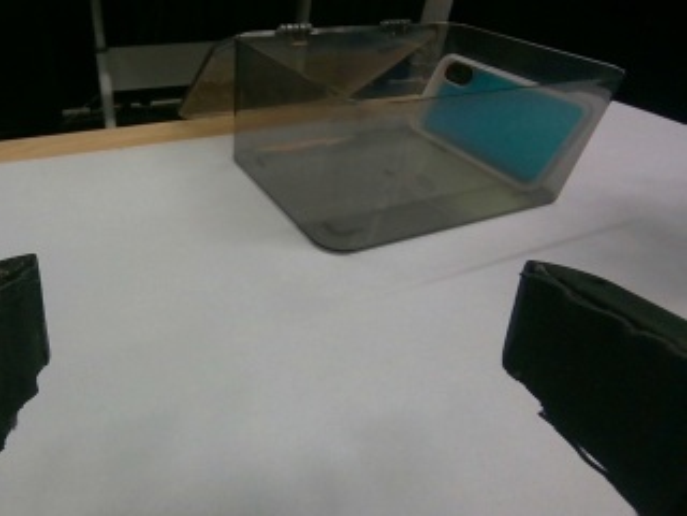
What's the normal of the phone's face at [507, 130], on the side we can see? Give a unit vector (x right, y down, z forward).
(0.56, 0.55, -0.62)
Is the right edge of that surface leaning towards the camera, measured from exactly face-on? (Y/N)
N
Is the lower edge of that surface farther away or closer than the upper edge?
farther away
